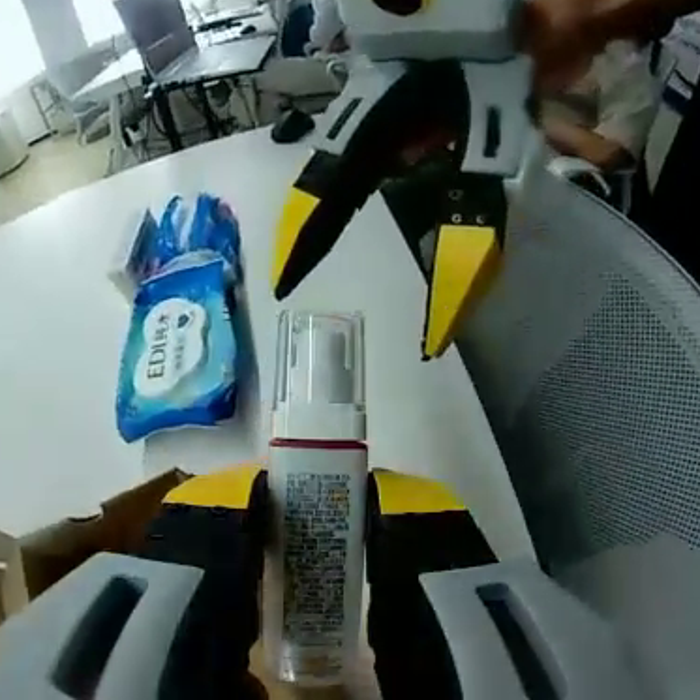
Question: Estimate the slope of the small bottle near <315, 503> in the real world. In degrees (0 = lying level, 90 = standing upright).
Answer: 14°.

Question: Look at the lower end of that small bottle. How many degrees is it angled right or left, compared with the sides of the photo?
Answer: 2° left.

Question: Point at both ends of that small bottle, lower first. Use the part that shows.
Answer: <308, 686> and <322, 313>

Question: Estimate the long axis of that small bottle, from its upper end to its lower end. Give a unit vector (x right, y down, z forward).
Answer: x=0.00, y=0.95, z=-0.31

